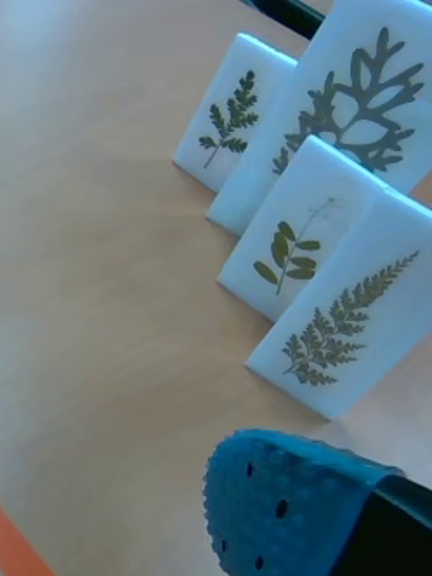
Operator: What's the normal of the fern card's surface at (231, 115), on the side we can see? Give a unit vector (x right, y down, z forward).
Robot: x=-0.54, y=0.26, z=-0.80
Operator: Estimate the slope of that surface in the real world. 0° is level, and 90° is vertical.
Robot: 86 degrees
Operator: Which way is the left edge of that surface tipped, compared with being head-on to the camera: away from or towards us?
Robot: away from us
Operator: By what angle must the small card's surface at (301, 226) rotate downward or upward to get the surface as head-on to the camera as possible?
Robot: turn it 16 degrees upward
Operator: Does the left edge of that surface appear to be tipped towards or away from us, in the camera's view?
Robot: away from us
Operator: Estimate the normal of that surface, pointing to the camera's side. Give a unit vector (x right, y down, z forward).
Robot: x=-0.49, y=0.31, z=-0.81
